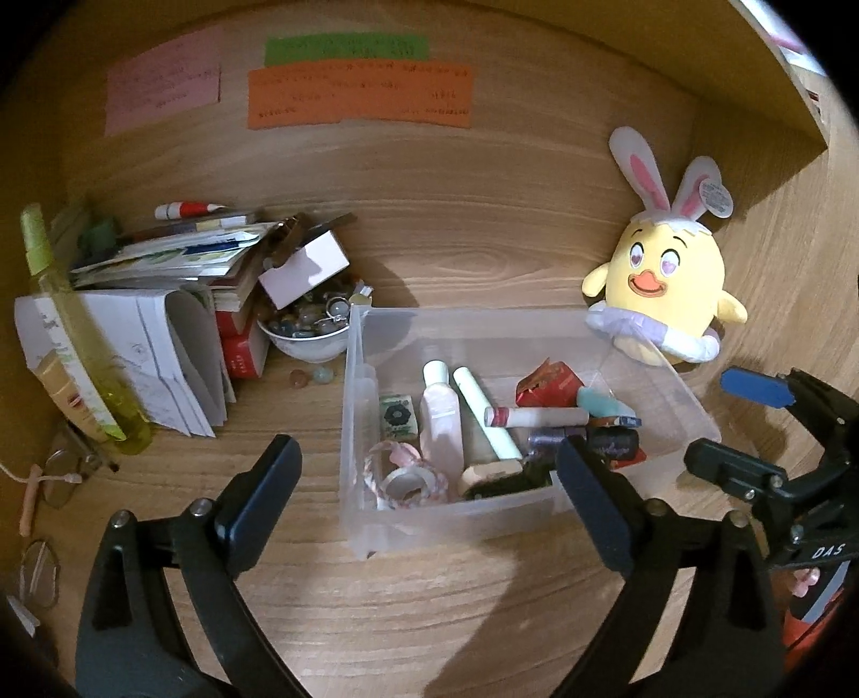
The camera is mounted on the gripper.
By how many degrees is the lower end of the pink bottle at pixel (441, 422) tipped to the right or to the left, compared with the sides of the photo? 6° to the right
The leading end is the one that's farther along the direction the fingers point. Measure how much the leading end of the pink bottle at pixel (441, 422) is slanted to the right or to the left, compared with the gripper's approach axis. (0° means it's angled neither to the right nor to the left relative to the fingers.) 4° to the left
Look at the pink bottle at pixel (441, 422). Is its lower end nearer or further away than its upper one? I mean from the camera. nearer
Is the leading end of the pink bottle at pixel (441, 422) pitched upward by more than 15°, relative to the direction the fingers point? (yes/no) yes
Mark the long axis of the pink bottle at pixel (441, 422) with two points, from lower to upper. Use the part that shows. (447, 483) and (434, 360)
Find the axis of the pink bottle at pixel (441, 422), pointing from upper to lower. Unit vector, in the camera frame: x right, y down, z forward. [0.07, 0.70, -0.71]
